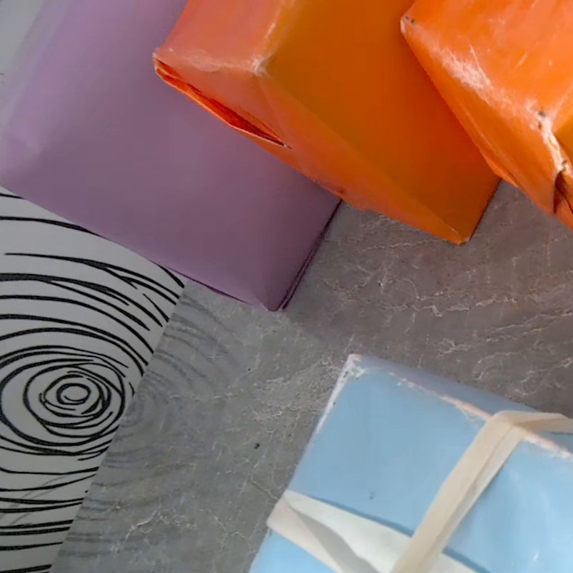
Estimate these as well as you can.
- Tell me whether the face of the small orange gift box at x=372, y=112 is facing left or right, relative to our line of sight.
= Right
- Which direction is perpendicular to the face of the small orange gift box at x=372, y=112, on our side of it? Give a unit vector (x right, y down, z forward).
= [0.28, 0.29, -0.92]
